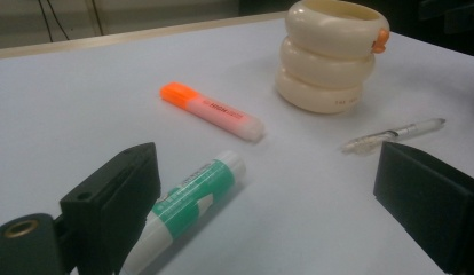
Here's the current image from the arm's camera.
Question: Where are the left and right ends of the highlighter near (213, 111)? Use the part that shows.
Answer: (161, 87) and (262, 134)

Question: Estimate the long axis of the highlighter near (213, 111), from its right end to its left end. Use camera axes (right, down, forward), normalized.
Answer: x=-0.82, y=-0.41, z=0.39

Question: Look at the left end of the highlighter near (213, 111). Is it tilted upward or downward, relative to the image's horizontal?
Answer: Upward.

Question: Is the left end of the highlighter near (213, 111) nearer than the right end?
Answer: No.

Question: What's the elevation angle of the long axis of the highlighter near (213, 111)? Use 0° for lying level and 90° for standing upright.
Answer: 1°.

